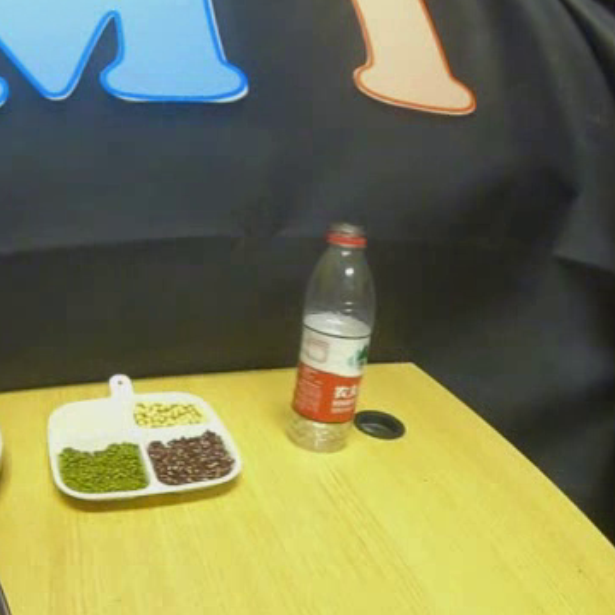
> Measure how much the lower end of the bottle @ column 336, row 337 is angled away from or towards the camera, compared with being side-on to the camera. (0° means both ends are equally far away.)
Away by 10°.
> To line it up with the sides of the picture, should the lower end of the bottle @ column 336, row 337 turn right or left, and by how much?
Turn it right by 8°.
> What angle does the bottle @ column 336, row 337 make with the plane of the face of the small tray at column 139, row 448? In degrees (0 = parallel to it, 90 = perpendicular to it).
78°.
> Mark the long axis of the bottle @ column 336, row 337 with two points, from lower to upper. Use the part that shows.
column 315, row 450 and column 347, row 223
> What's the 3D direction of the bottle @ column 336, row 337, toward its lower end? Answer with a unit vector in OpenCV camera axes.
(-0.12, 0.99, 0.11)
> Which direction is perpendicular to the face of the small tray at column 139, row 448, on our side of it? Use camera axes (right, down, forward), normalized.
(0.10, -0.94, -0.32)
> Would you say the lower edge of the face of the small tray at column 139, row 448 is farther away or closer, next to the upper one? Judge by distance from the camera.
Closer.
